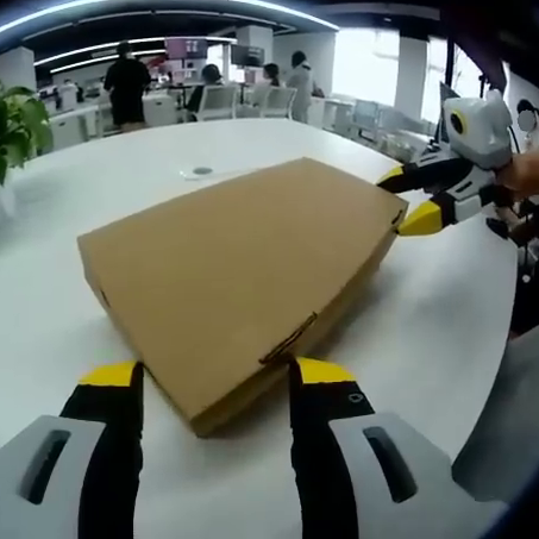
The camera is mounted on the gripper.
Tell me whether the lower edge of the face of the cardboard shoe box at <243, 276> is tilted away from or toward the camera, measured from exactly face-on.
Toward.

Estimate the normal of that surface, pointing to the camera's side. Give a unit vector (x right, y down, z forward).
x=0.14, y=-0.71, z=-0.69

